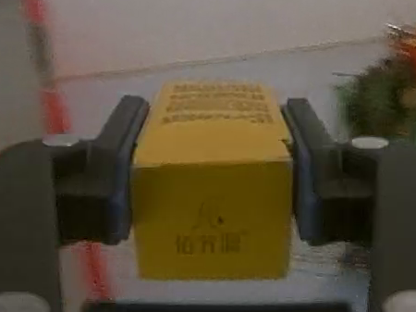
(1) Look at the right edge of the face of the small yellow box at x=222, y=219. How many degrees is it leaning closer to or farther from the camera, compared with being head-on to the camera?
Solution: 0 degrees
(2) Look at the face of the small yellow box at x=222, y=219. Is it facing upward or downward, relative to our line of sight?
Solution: downward
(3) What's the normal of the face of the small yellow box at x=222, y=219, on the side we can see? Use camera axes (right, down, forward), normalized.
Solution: (-0.02, 0.42, -0.91)
